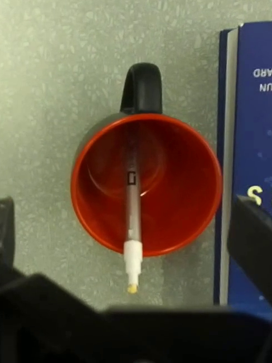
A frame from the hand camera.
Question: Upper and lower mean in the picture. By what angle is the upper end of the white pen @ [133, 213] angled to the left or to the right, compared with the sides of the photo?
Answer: 1 degree left

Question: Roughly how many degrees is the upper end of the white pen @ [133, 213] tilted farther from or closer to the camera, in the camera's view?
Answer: 30 degrees farther

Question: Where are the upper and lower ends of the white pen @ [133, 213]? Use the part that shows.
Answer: [131, 137] and [134, 293]

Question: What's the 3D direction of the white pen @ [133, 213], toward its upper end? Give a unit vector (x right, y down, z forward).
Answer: (-0.01, -0.83, 0.55)

